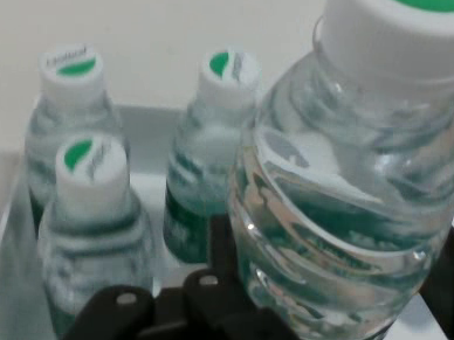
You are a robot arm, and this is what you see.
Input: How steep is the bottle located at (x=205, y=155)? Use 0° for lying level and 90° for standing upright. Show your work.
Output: Ends: lower (x=175, y=259); upper (x=236, y=49)
Axis, upper to lower (right, down, forward): (-0.23, 0.71, 0.66)
Up: (0.10, -0.65, -0.75)
Result: 80°
